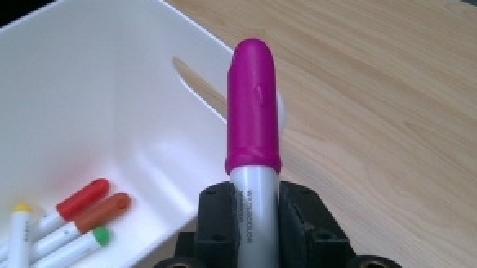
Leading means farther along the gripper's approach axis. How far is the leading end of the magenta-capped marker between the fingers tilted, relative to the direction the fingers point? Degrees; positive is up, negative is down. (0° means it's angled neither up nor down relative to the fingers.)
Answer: 55
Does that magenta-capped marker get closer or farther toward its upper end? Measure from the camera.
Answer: farther
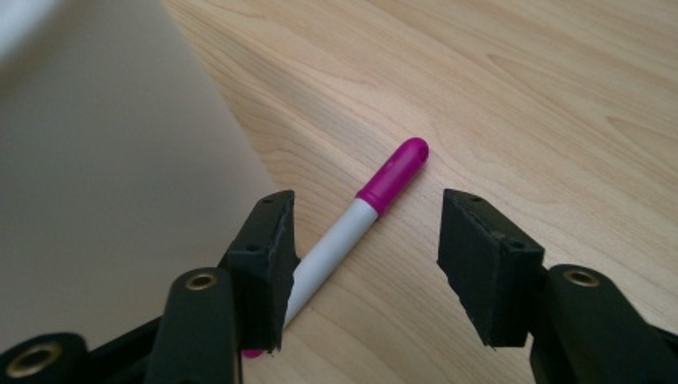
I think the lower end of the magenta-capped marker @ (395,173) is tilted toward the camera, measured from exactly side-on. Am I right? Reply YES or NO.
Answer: YES
